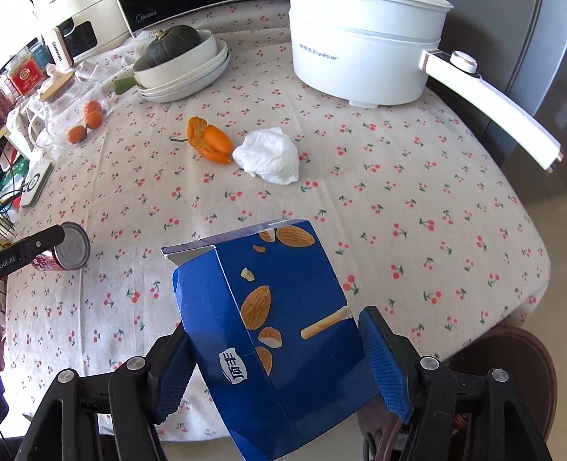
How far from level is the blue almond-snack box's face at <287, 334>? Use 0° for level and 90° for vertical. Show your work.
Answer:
Normal (right, down, forward): [0.31, -0.36, -0.88]
Up: [-0.09, -0.45, -0.89]
Result: 23 degrees
